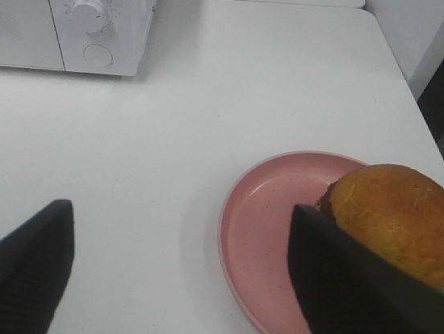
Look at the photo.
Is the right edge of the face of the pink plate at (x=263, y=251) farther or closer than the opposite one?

farther

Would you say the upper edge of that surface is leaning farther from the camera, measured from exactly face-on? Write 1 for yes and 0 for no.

1

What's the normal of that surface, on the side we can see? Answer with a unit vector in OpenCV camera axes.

x=0.16, y=-0.58, z=-0.80

